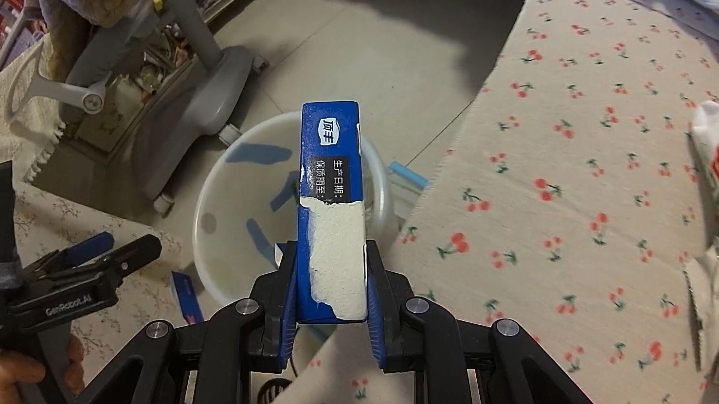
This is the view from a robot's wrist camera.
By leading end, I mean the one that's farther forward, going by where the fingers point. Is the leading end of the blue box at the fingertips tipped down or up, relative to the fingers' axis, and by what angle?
Up by 53°.

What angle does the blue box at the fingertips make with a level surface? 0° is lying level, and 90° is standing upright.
6°.

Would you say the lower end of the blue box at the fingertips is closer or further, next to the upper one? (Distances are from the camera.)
Closer.

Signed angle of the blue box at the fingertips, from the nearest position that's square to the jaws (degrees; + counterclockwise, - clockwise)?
2

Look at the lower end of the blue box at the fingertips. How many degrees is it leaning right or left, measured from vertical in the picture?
Right by 1°.

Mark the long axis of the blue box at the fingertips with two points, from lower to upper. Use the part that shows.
(333,323) and (327,101)

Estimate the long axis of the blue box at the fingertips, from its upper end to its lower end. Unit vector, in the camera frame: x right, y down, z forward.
(0.06, 0.96, -0.29)

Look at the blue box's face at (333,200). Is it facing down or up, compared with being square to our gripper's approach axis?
Up.

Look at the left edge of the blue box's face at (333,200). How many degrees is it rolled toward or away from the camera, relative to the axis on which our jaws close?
Away by 9°.

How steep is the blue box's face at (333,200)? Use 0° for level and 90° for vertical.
19°.

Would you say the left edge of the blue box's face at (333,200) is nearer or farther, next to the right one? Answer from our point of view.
Farther.

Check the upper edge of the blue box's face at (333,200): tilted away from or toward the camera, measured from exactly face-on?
Away.

